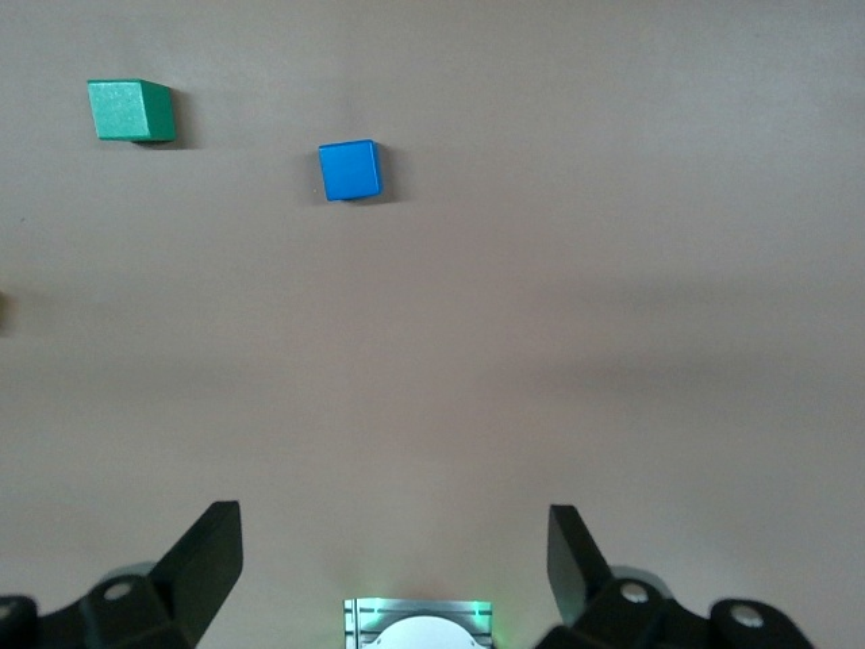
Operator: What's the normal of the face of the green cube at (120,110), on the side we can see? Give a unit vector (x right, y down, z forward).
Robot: x=-0.02, y=0.27, z=-0.96
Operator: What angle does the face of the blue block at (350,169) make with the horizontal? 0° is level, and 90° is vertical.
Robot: 2°
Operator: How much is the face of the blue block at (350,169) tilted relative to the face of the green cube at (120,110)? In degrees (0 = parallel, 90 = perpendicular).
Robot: 1°
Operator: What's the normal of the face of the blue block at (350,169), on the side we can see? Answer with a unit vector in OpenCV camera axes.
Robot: x=-0.04, y=0.28, z=-0.96
